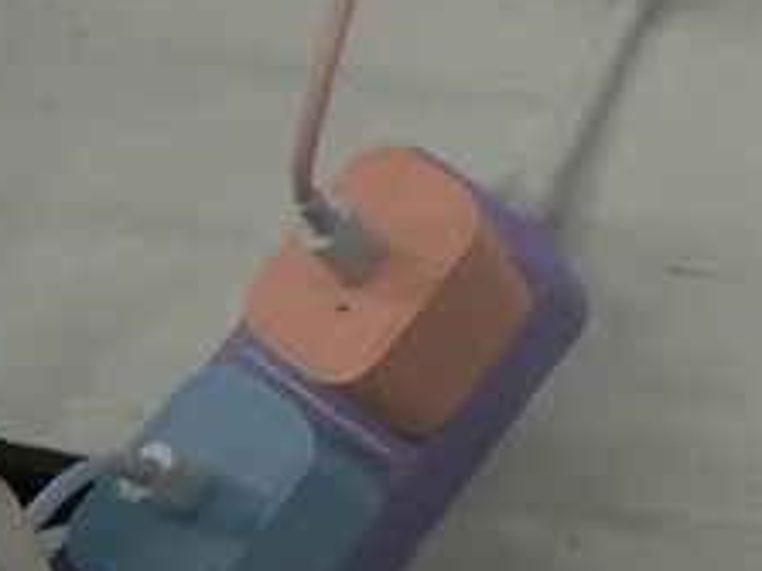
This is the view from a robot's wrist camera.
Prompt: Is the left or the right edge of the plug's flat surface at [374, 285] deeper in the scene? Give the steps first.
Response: Normal (right, down, forward): [-0.32, -0.24, -0.92]
Result: Left.

